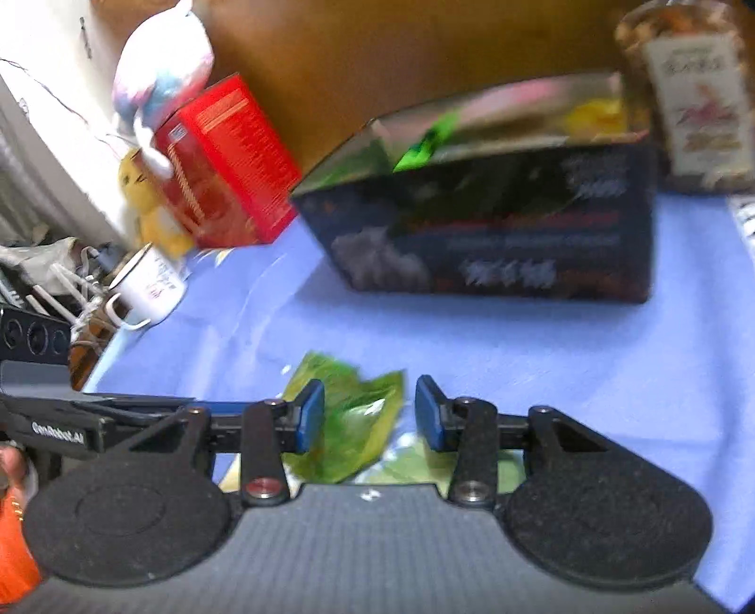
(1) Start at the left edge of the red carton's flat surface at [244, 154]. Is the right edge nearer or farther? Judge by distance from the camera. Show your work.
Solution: Normal (right, down, forward): (0.79, 0.09, -0.61)
Result: farther
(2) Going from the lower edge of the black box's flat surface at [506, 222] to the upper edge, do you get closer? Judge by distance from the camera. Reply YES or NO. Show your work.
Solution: Normal (right, down, forward): (-0.46, 0.73, -0.50)
Result: YES
